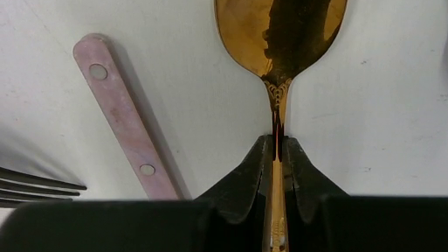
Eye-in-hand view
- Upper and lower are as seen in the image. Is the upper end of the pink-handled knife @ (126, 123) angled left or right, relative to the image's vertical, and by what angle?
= left by 27 degrees
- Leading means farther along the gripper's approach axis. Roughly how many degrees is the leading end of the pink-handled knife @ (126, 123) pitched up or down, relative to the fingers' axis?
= up by 72 degrees
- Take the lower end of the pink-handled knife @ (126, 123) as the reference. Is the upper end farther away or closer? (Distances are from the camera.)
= closer
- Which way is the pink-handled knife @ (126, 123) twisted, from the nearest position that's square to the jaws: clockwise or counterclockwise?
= counterclockwise
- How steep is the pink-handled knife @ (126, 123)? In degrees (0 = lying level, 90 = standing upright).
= 0 degrees
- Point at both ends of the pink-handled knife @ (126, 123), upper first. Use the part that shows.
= (82, 37) and (168, 205)
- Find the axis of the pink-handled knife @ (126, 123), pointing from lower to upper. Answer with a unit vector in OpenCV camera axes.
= [-0.28, -0.80, -0.53]
